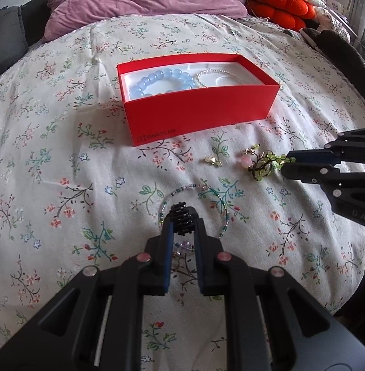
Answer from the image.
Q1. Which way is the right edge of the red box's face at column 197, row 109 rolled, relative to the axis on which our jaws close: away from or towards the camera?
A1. Away

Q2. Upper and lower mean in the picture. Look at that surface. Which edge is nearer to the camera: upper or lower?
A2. Upper

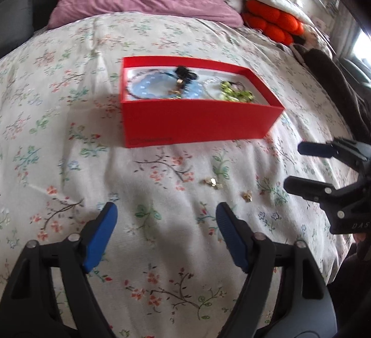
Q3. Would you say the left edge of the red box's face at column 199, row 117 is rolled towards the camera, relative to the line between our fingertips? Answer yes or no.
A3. Yes

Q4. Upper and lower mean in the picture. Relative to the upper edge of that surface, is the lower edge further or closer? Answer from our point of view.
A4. Further

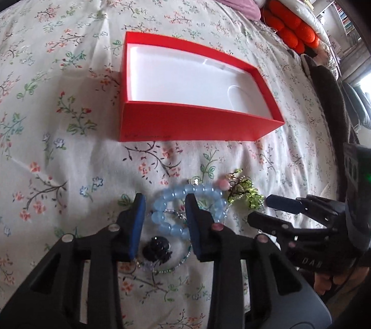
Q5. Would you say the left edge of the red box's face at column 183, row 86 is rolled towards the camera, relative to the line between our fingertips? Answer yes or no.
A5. Yes

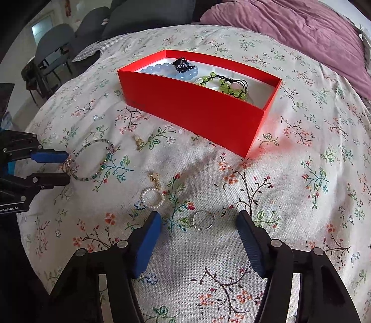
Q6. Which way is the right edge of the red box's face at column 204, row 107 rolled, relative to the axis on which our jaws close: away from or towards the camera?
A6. Towards

